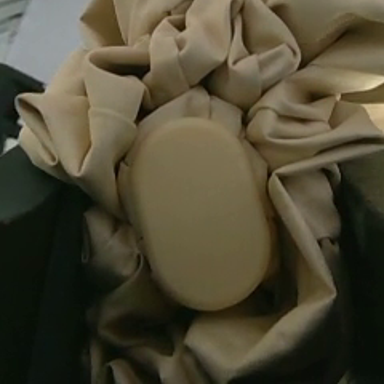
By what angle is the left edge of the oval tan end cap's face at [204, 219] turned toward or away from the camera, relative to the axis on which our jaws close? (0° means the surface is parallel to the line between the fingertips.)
Away from the camera by 2 degrees

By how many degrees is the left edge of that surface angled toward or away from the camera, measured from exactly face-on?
Away from the camera by 4 degrees

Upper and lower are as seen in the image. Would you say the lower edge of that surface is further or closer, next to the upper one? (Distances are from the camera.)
Further

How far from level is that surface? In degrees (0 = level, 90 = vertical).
85 degrees

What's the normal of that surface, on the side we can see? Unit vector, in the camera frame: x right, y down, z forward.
(-0.08, 0.11, -0.99)

